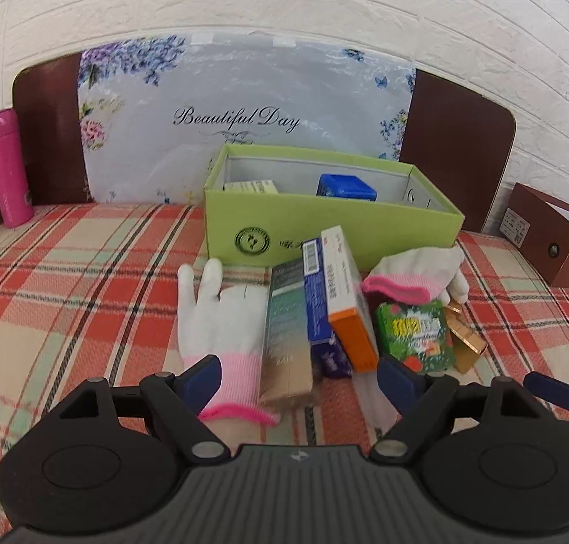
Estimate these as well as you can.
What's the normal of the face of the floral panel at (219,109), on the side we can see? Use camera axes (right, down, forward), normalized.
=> (0.04, 0.60, -0.80)
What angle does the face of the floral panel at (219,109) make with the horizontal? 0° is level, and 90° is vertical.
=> 88 degrees
